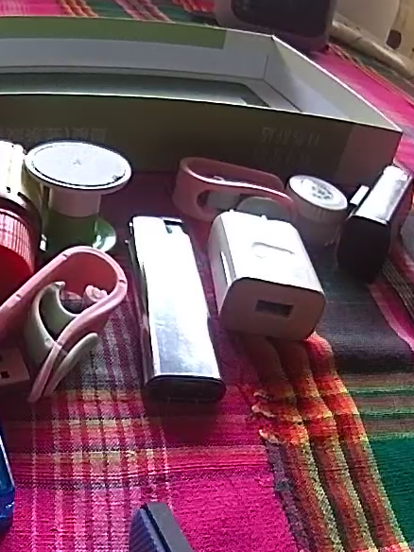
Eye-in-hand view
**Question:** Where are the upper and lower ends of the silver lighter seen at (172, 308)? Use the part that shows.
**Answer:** (155, 212) and (186, 404)

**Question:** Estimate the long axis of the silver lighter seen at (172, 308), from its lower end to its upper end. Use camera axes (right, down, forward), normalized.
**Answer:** (-0.15, -0.62, 0.77)

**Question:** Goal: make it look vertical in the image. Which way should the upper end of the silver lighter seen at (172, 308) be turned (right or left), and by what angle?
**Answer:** Turn it right by 9°

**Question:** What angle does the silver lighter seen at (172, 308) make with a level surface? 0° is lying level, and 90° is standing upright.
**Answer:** 1°

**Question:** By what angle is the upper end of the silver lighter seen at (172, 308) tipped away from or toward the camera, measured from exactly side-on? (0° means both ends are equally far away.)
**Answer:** Away by 49°

